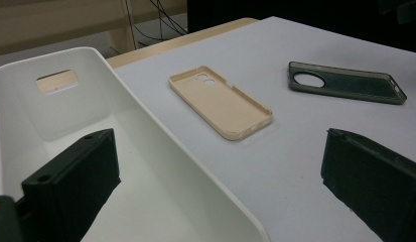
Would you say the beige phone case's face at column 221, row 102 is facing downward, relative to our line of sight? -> no
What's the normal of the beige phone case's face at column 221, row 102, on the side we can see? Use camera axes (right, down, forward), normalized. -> [0.02, -0.75, -0.66]
